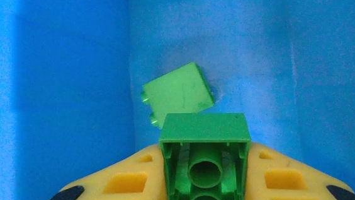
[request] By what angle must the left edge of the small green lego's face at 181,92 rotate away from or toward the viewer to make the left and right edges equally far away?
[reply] Turn it 6 degrees toward the viewer.
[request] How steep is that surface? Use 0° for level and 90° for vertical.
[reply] 4 degrees.
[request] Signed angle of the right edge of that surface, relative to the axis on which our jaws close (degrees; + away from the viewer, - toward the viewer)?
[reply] -1
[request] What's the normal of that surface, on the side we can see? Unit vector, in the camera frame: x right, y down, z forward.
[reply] [-0.12, 0.05, -0.99]
